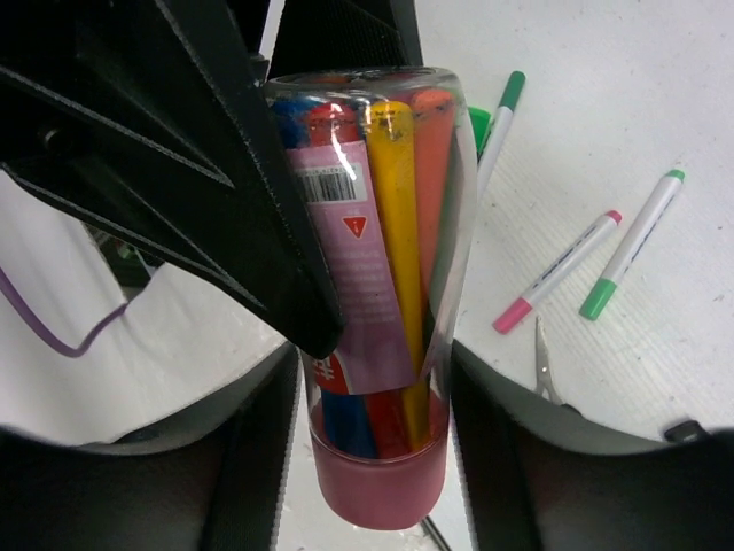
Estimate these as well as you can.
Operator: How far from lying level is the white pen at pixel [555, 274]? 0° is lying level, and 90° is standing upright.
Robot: 1°
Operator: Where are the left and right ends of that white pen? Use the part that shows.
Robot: [498, 330] and [618, 212]
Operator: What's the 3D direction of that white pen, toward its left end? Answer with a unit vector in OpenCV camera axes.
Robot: (-0.68, 0.72, 0.14)
